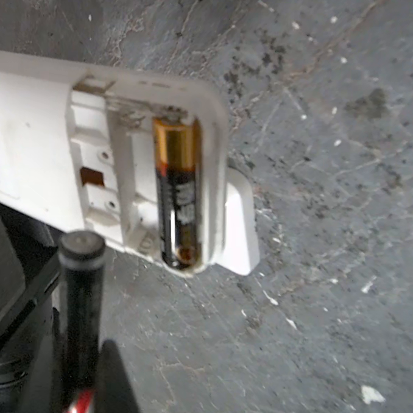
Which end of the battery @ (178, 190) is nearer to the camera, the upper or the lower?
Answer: The upper end
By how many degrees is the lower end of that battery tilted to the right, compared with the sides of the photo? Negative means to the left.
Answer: 3
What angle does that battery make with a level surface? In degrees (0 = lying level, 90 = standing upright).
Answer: 3°
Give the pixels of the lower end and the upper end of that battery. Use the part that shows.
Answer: (182, 268) and (173, 116)
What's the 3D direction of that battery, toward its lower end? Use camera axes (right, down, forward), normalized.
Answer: x=0.00, y=0.77, z=0.64
